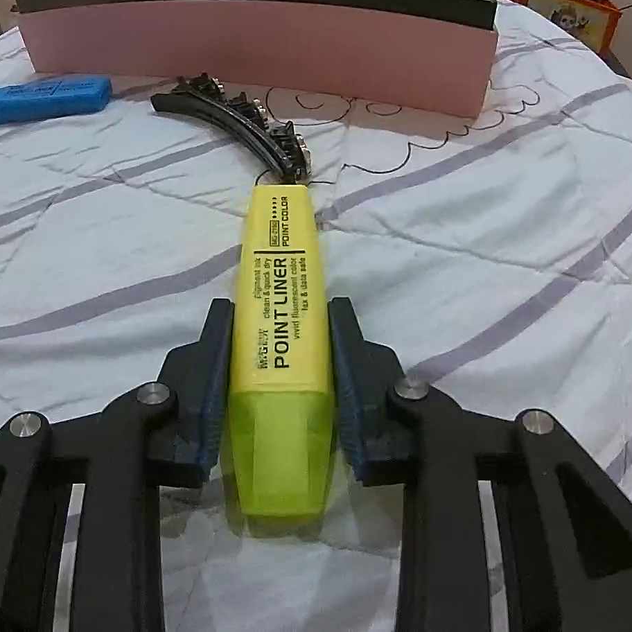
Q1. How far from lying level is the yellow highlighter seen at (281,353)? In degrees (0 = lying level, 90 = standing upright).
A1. 1°

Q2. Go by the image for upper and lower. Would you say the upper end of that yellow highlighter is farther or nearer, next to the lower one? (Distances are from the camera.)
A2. Farther

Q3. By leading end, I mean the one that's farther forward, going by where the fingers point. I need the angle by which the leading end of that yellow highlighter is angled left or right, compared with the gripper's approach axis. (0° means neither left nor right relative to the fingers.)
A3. Right by 1°

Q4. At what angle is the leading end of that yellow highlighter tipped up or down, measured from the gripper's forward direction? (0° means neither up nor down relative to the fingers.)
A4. Up by 31°

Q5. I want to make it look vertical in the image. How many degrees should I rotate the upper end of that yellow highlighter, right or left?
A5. Turn it left by 1°

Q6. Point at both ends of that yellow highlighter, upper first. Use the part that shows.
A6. (282,185) and (278,519)

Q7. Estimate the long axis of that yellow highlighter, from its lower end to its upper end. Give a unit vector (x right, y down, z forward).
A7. x=-0.04, y=-0.87, z=0.50

